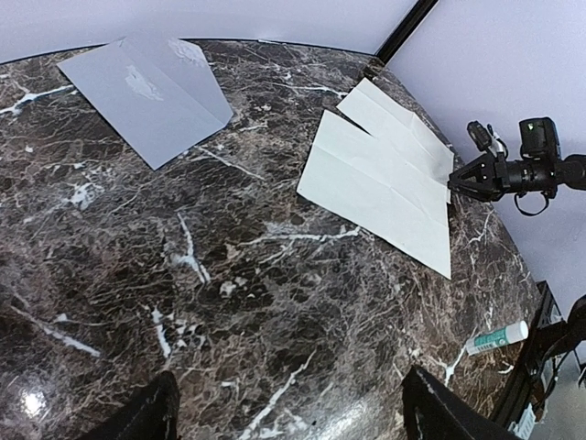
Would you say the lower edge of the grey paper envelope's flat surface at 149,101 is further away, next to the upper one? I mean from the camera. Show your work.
Normal (right, down, forward): (0.44, -0.46, -0.77)
Result: Nope.
